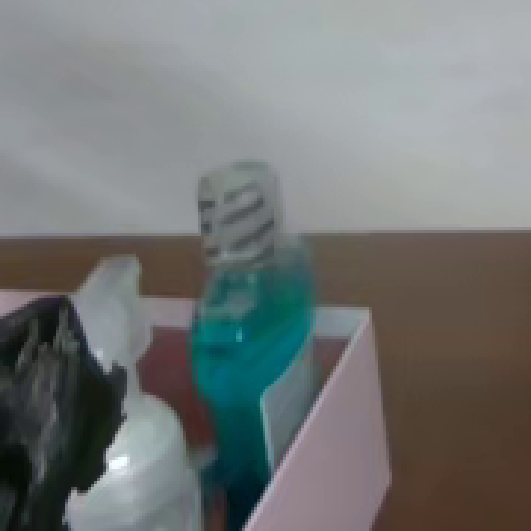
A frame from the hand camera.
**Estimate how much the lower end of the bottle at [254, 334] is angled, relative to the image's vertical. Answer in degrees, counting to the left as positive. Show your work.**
Ends: lower [259, 523]; upper [251, 162]
Result: -1

